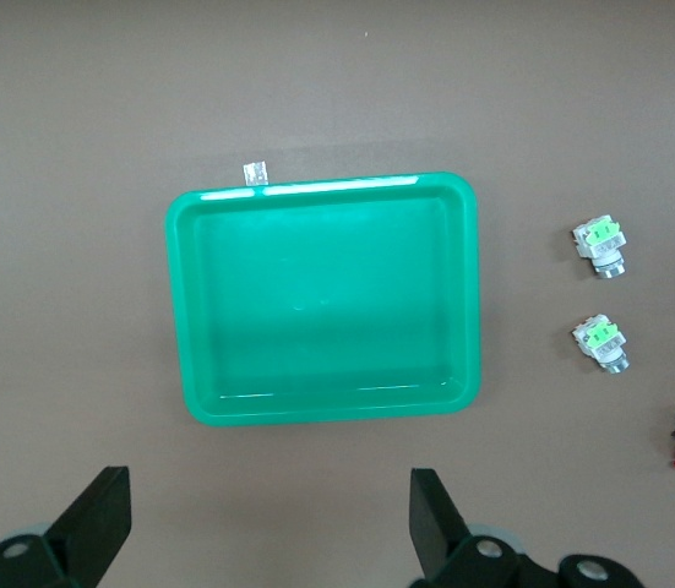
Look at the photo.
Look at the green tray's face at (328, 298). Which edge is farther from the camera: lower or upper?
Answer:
lower
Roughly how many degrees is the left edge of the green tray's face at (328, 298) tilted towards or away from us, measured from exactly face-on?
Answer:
towards by 2°
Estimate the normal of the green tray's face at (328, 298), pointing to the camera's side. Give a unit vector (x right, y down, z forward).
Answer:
(0.06, 0.15, -0.99)
